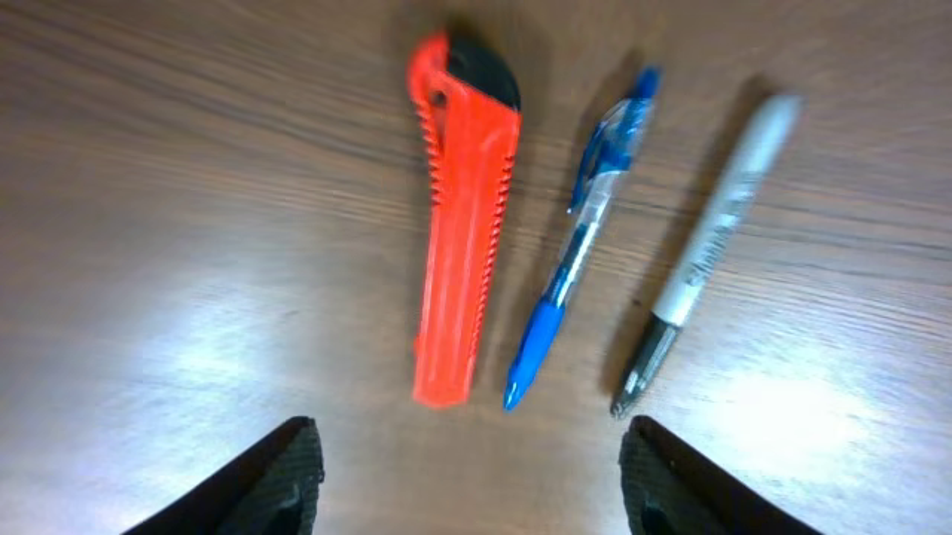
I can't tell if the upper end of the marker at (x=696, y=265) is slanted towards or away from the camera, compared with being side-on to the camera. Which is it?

Towards

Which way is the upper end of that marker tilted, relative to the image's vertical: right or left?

Right

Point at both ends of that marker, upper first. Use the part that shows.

(x=787, y=93) and (x=614, y=416)

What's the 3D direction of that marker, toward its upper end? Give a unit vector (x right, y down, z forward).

[0.31, -0.88, -0.37]

